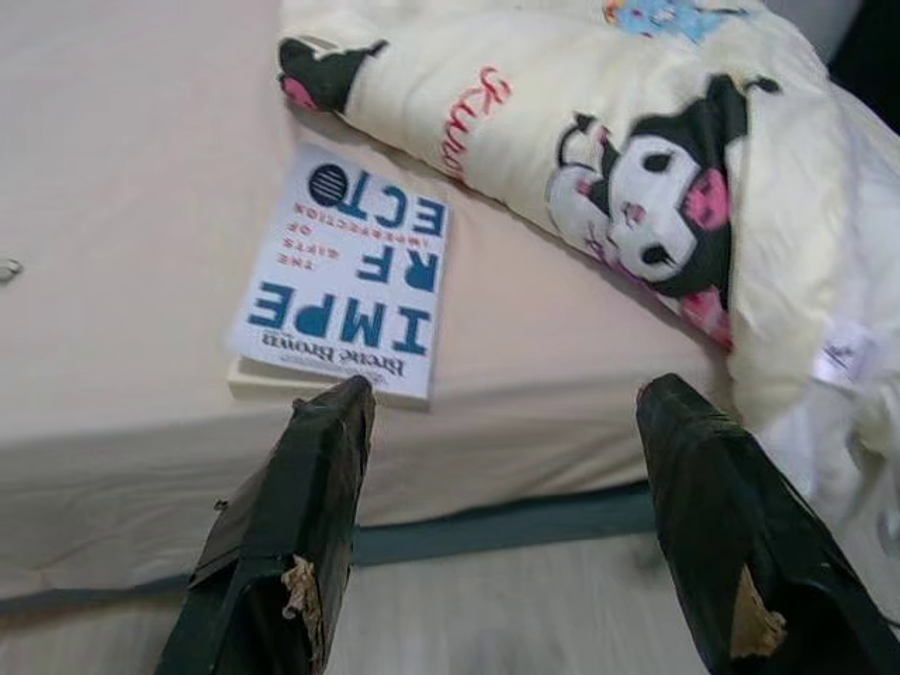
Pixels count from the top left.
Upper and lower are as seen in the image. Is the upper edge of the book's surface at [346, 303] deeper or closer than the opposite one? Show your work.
Normal (right, down, forward): (0.22, -0.53, -0.82)
Result: Deeper

